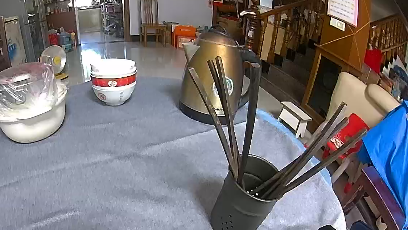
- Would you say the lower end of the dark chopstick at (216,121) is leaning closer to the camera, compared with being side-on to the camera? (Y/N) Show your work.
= Ends: lower (236,178); upper (189,67)
Axis, upper to lower (right, down, forward): [0.39, 0.88, 0.26]
Result: N
